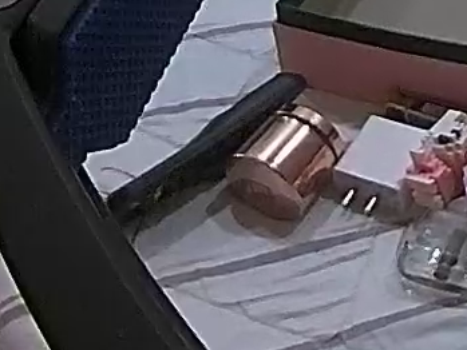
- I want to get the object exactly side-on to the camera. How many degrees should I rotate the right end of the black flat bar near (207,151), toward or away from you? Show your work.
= Ends: right (299,75); left (116,223)
Axis, left to right (right, down, forward): [0.71, -0.66, 0.25]
Result: turn it 15° toward me
